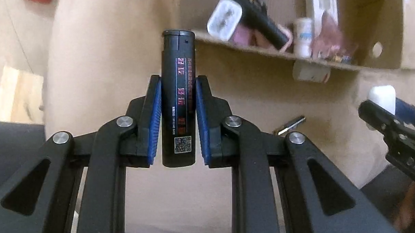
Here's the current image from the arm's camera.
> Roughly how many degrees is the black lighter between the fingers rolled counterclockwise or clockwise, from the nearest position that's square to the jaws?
0°
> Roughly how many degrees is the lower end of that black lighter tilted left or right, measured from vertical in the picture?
0°
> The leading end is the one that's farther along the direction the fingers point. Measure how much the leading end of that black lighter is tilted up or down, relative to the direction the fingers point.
61° up
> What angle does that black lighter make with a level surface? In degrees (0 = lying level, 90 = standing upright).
11°
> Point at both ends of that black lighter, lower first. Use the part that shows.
178,167 and 178,30
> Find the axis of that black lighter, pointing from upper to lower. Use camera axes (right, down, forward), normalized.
[0.01, 0.98, 0.19]
